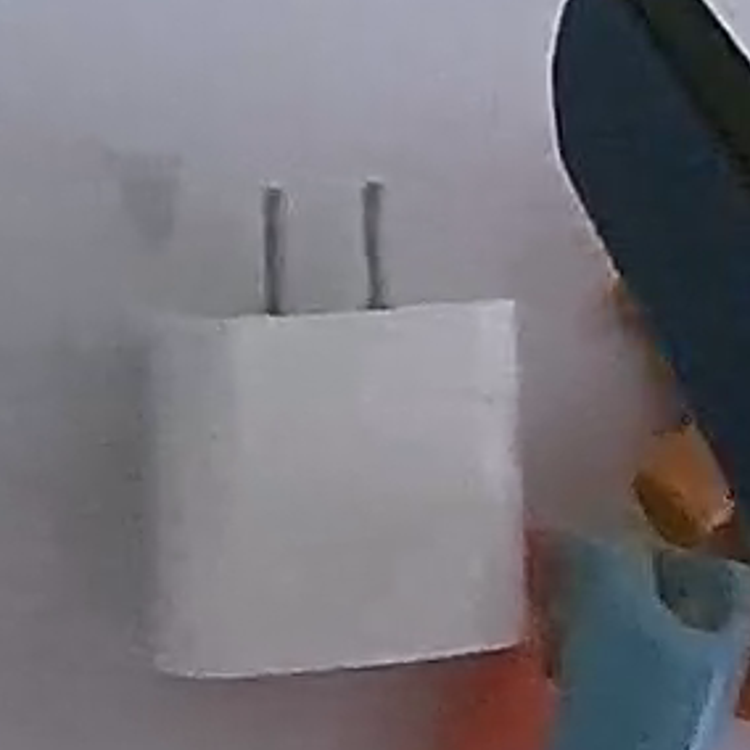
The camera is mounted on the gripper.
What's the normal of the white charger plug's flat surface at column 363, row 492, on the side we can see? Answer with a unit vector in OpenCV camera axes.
x=0.27, y=-0.02, z=-0.96
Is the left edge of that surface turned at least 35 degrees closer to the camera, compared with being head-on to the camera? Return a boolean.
False
